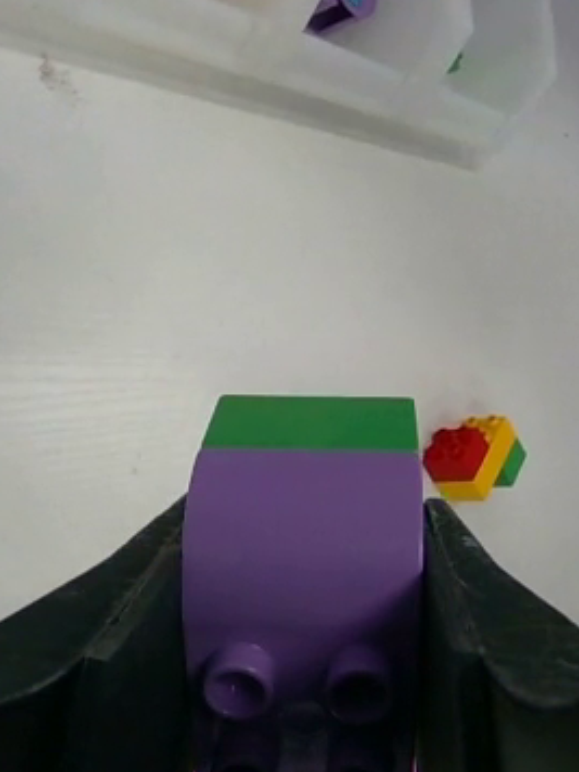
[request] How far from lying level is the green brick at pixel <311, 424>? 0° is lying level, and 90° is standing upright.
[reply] 47°.
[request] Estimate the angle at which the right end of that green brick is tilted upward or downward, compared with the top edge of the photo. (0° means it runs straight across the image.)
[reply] 1° downward.
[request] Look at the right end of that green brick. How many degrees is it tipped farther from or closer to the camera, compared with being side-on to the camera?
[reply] 0°.
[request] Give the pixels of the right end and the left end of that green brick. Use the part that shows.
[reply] <417, 425> and <205, 423>
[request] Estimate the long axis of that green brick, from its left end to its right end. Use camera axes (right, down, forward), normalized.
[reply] (1.00, 0.01, -0.03)
